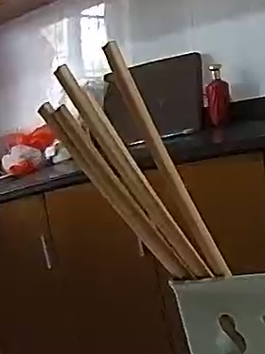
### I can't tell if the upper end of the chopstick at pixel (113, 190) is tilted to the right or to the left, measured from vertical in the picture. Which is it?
Left

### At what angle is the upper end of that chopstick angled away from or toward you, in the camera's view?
9 degrees toward

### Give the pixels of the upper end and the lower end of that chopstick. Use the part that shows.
(47, 99) and (183, 279)

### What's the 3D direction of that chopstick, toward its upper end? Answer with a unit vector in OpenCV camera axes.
(-0.61, -0.77, -0.16)

